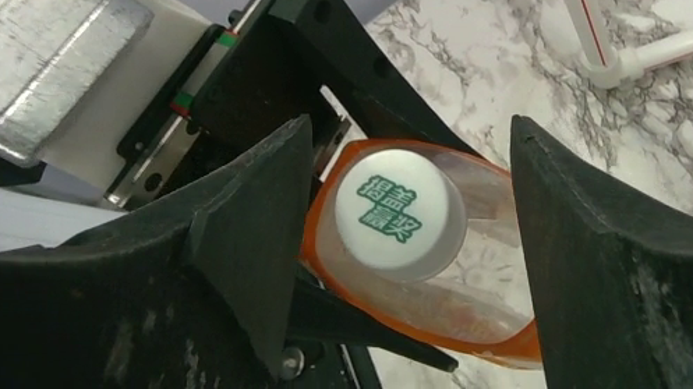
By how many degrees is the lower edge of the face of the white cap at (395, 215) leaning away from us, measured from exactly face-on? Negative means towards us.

3

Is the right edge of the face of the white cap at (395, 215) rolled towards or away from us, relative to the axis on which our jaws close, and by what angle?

towards by 6°

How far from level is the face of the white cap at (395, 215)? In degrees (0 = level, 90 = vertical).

26°

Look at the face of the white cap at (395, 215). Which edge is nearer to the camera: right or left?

right

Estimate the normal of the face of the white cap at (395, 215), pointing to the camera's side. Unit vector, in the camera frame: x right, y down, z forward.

[-0.26, 0.01, -0.96]

